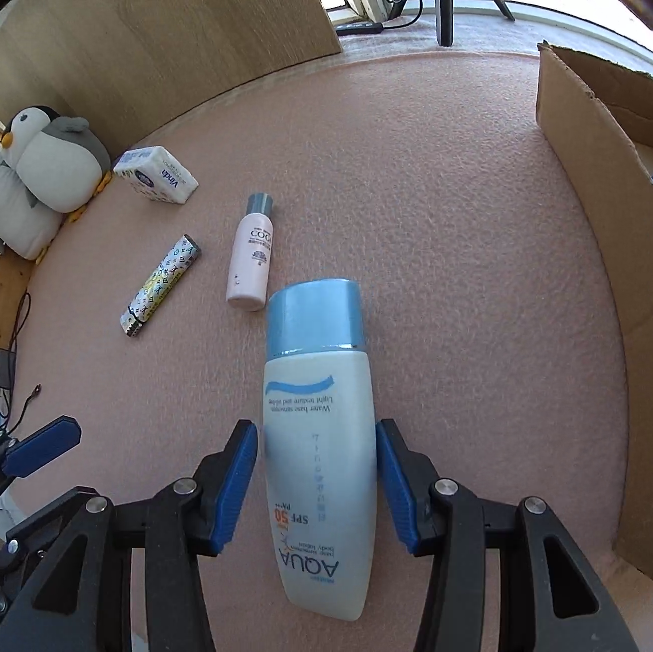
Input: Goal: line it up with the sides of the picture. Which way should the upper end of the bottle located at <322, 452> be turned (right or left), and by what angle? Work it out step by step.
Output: Ends: upper <311, 279>; lower <331, 621>
Result: turn it right by 3°
